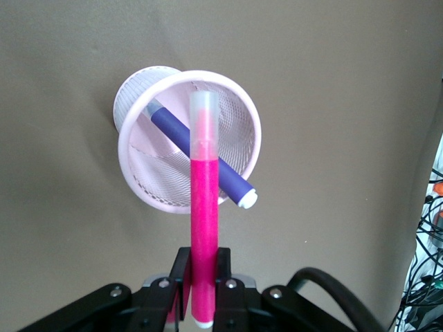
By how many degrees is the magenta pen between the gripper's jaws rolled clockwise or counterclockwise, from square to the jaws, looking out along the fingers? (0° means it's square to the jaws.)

CW by 1°.

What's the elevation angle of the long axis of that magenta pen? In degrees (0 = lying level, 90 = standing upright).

19°.

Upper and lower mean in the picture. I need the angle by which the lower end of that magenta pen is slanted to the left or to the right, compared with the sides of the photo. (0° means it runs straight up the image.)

0°.

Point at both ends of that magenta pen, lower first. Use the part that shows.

(203, 328) and (204, 91)

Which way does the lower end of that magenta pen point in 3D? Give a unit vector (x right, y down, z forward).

[-0.01, 1.00, 0.06]

